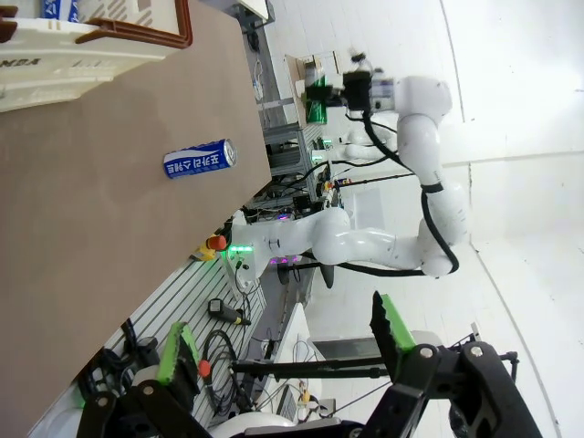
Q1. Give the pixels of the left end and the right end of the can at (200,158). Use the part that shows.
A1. (164,167) and (236,151)

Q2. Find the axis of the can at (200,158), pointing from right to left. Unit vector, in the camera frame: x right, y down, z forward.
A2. x=-0.97, y=0.12, z=0.20

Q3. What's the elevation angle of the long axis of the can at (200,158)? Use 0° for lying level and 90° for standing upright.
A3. 86°

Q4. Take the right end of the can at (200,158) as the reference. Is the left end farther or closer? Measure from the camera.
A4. Farther

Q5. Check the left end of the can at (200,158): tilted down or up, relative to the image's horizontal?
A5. Down

